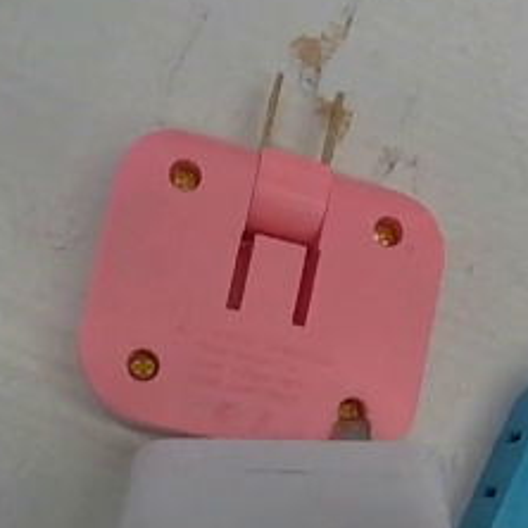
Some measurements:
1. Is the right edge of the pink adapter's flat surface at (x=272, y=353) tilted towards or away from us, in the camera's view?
away from us
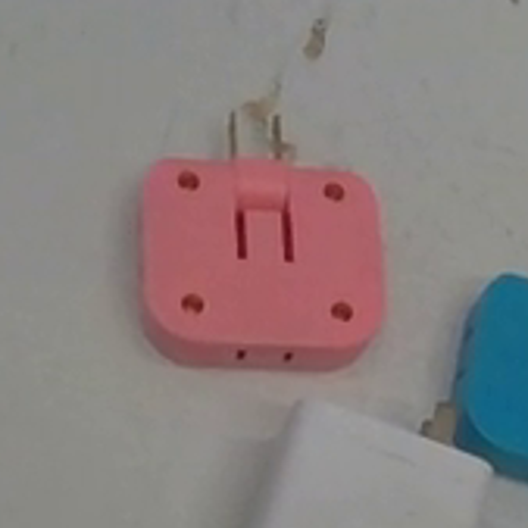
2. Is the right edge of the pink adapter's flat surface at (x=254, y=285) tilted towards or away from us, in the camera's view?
away from us
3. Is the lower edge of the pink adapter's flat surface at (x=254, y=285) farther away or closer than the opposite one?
closer
